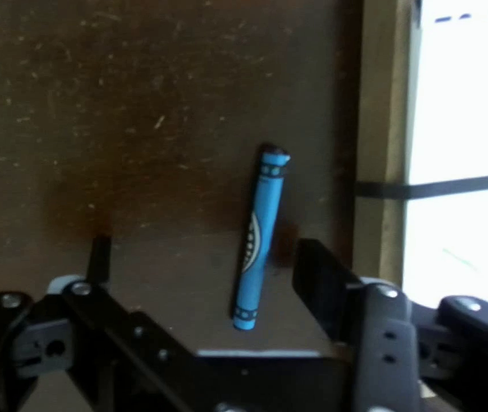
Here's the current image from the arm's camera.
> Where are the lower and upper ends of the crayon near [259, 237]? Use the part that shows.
[242, 330] and [275, 145]
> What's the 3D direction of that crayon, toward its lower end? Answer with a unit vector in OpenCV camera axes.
x=-0.15, y=0.95, z=0.29
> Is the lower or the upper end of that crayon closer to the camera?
The upper end.
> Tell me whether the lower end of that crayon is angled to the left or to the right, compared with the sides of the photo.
Left.
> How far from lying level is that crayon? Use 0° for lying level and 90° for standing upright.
1°.
